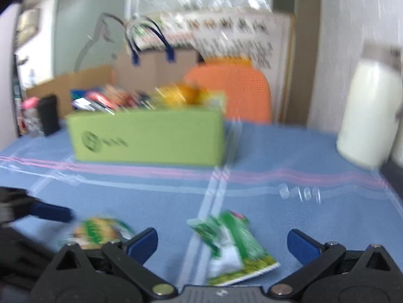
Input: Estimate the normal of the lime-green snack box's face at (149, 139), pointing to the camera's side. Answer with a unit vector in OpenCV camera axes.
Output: [-0.17, 0.44, -0.88]
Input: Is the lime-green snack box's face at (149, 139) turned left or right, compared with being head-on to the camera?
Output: left
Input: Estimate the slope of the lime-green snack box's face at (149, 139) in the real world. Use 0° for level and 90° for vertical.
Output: 90°
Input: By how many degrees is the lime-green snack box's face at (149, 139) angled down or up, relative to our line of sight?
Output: 25° down
